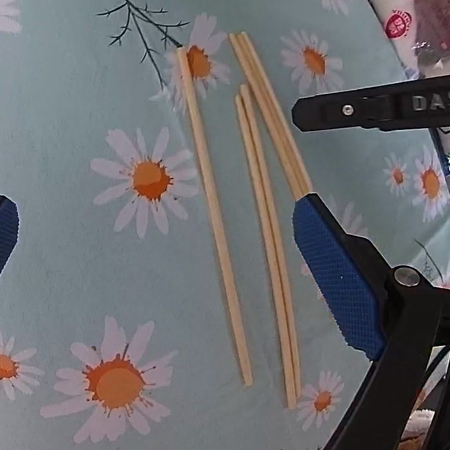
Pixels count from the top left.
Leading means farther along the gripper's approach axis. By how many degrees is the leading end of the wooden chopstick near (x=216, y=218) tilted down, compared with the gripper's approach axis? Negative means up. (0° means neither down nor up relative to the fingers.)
-55

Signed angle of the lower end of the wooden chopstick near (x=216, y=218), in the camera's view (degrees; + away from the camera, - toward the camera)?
0

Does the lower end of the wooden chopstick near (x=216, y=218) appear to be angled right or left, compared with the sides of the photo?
right

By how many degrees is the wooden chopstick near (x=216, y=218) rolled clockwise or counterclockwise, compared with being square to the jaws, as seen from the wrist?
counterclockwise by 13°

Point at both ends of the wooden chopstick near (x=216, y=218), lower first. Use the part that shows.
(x=247, y=386) and (x=179, y=47)

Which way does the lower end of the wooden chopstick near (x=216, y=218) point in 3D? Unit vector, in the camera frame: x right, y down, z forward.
x=0.21, y=0.98, z=0.03

